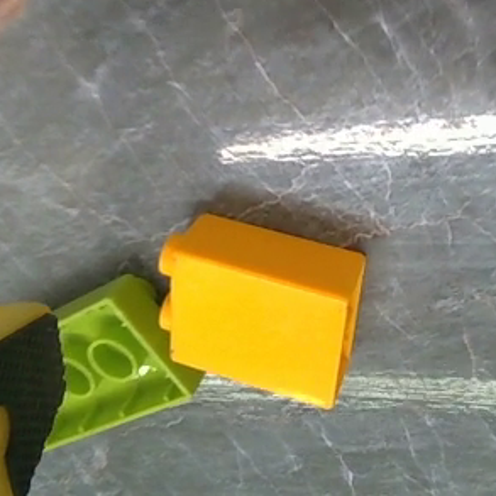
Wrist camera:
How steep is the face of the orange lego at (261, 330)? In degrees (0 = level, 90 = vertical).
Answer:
0 deg
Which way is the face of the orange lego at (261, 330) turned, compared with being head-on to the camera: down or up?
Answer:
down
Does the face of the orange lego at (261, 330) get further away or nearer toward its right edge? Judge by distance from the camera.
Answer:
nearer
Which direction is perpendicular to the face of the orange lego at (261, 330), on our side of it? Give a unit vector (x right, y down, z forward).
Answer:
(-0.37, 0.56, -0.74)
